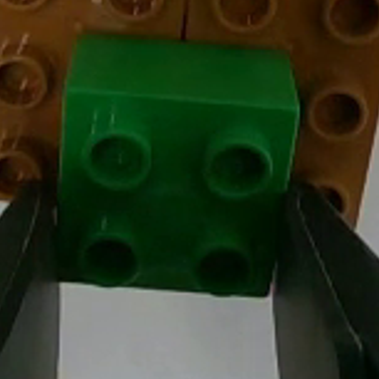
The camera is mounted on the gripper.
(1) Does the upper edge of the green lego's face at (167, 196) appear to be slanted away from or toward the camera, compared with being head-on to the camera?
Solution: Toward
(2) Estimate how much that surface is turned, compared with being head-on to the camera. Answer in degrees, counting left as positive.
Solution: 0
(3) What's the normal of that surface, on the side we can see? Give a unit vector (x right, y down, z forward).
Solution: x=0.03, y=0.50, z=-0.87
